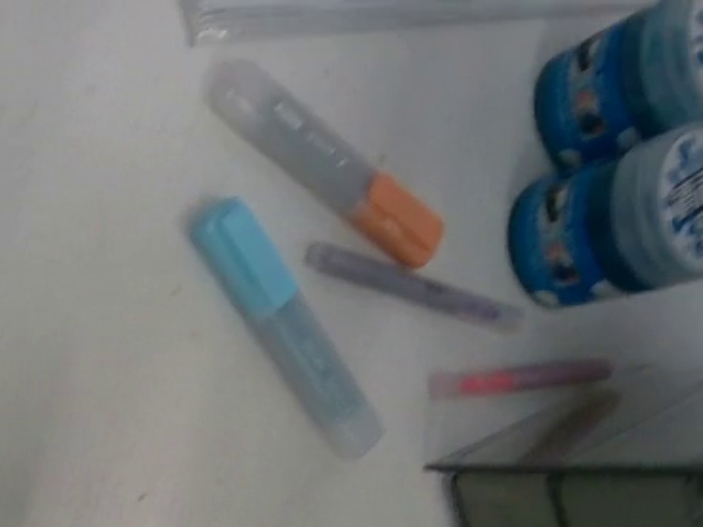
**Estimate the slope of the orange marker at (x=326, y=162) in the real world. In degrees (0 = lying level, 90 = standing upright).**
5°

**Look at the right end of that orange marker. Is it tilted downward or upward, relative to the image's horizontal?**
Down

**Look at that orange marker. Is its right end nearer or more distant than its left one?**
More distant

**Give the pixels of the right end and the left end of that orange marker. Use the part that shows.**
(x=435, y=253) and (x=215, y=70)

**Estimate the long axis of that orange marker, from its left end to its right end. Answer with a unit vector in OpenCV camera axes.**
x=0.73, y=0.60, z=0.34

